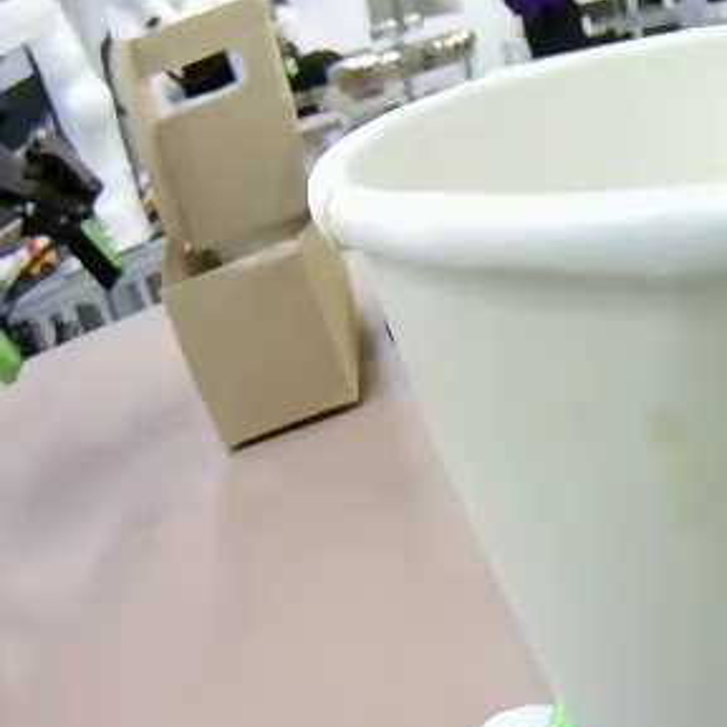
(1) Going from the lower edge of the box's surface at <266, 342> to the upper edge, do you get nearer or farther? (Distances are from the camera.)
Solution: nearer
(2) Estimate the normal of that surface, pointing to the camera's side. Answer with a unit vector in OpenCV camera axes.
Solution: [0.01, 0.37, -0.93]
